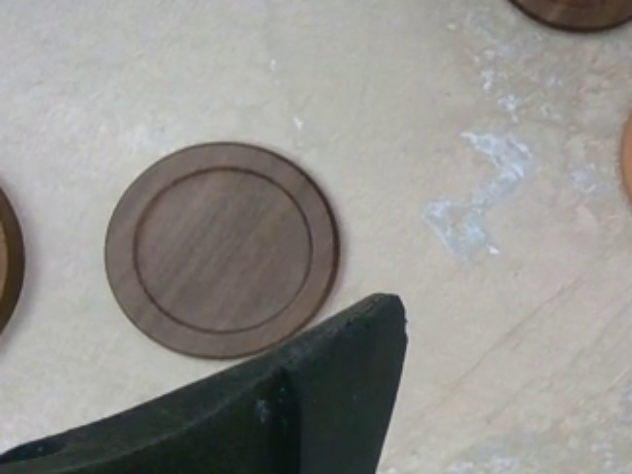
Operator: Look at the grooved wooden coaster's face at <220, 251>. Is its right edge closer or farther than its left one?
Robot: closer
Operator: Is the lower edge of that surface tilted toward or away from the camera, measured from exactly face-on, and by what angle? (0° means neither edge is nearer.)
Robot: toward by 1 degree
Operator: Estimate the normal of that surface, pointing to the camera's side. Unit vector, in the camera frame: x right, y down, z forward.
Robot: (-0.19, -0.04, -0.98)
